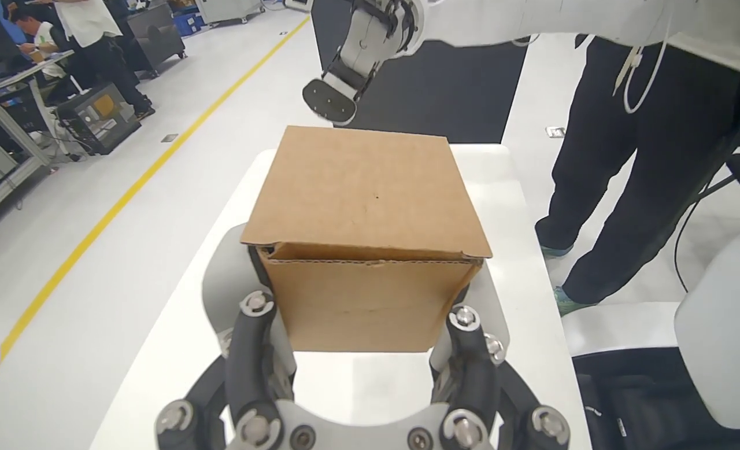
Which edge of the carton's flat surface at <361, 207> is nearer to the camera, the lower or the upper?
Lower
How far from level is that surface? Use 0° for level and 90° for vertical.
11 degrees
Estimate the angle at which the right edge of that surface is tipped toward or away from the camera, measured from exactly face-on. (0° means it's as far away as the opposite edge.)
Away by 4 degrees
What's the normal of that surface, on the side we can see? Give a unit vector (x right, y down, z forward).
(0.07, -0.71, -0.70)
